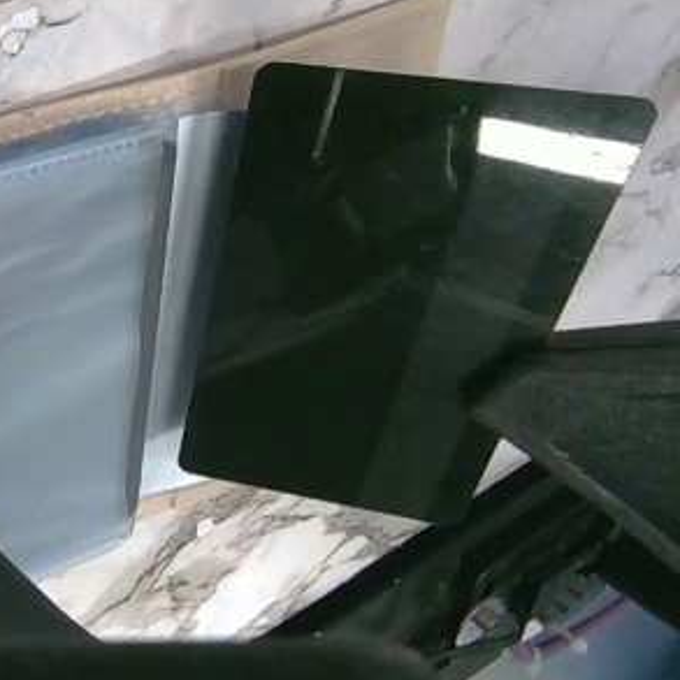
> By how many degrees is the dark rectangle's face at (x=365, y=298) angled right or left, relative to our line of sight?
5 degrees right.
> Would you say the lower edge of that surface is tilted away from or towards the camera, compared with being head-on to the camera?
Away.
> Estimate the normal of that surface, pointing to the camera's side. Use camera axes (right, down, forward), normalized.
x=0.05, y=0.49, z=-0.87
